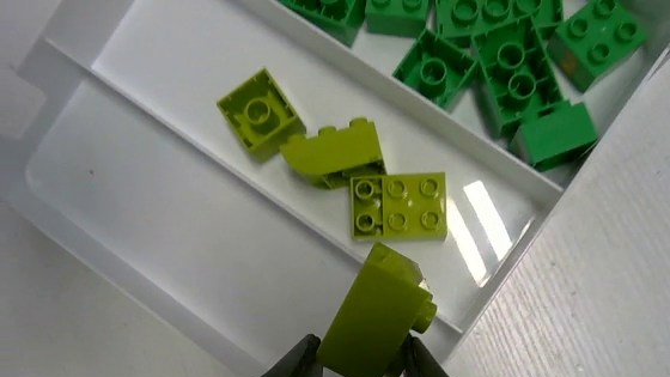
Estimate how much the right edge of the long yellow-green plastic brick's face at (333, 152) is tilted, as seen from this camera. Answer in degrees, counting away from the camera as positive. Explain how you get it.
Normal (right, down, forward): (-0.17, -0.23, -0.96)
Result: -10

